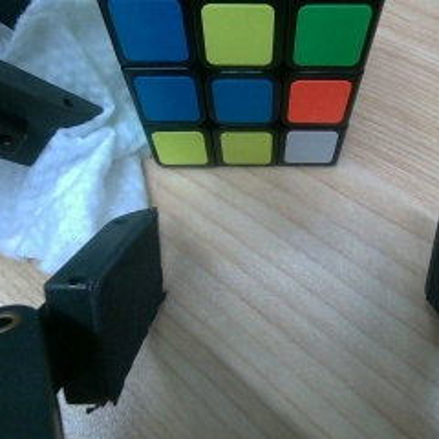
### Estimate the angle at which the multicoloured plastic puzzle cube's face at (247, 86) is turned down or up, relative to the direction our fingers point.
43 degrees down

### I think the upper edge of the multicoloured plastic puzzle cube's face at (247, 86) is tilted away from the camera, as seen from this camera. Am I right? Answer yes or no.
no

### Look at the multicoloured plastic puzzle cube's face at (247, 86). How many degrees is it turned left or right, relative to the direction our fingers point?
0 degrees

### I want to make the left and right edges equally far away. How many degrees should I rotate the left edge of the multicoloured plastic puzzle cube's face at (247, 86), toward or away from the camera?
turn it 1 degree toward the camera

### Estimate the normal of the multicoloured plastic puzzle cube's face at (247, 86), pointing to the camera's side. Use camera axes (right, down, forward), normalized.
(-0.05, 0.87, -0.48)

